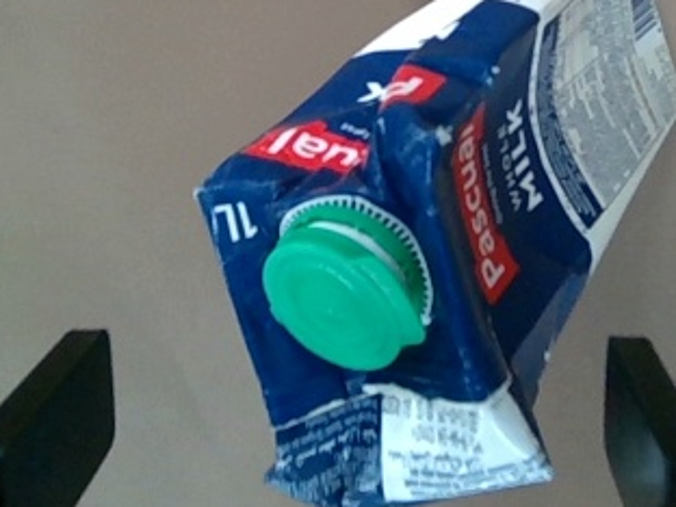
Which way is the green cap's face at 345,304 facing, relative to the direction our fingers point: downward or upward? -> downward
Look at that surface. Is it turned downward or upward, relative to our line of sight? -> downward
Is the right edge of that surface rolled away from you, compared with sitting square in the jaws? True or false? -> false
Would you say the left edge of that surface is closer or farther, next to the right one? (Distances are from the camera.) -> farther
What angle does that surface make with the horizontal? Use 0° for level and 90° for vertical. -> 6 degrees
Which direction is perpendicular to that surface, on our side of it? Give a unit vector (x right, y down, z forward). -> (-0.48, 0.57, -0.66)
